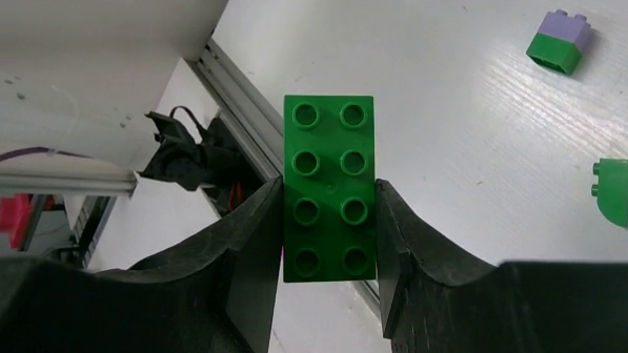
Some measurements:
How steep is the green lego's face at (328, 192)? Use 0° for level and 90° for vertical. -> 43 degrees
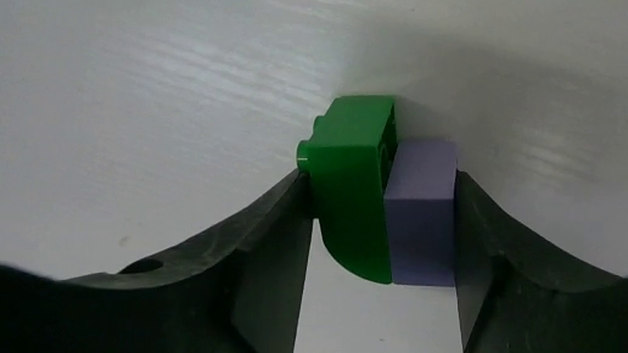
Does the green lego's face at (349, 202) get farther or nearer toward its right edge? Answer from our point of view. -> nearer
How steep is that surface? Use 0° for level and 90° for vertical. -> 3 degrees
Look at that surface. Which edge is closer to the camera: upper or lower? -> upper
